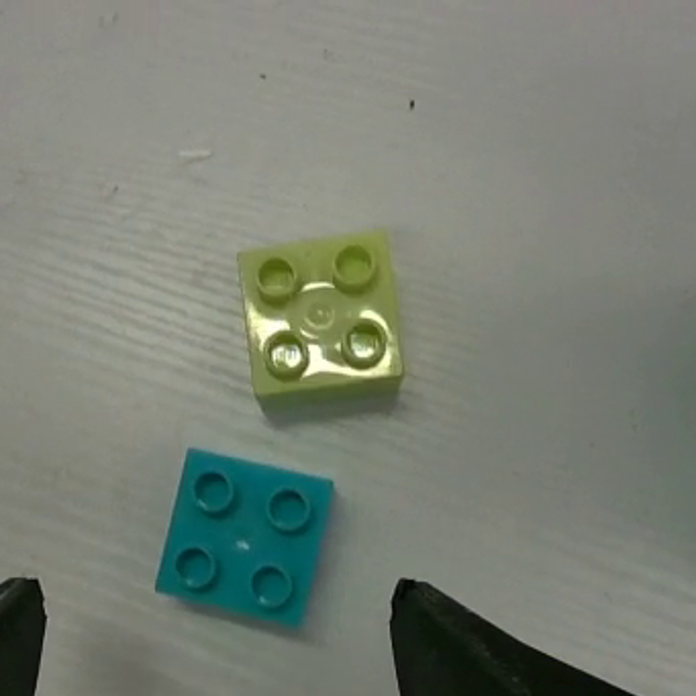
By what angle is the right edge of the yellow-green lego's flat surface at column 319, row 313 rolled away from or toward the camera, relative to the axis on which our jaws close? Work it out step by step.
Normal (right, down, forward): [0.02, -0.20, -0.98]
Line between the fingertips: [0.99, 0.00, 0.15]
Result: 7 degrees toward

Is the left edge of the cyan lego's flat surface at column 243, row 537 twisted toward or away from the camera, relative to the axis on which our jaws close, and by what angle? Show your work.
Normal (right, down, forward): [0.03, -0.20, -0.98]
Line between the fingertips: [0.99, 0.00, 0.15]
Result: 6 degrees away

